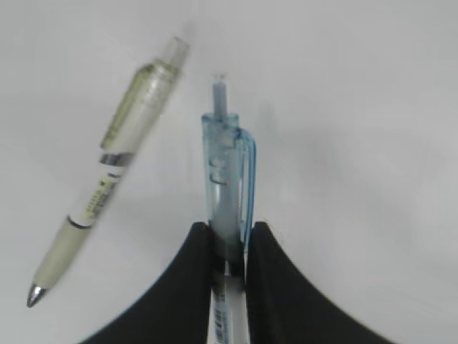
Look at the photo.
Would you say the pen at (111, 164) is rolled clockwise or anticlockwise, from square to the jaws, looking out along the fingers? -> clockwise
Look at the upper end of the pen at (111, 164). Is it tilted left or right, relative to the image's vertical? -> right
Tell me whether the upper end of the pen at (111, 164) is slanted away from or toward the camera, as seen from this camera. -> toward
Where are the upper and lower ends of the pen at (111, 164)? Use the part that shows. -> (178, 37) and (34, 309)
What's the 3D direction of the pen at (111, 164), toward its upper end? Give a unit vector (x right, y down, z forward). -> x=0.51, y=-0.83, z=-0.23
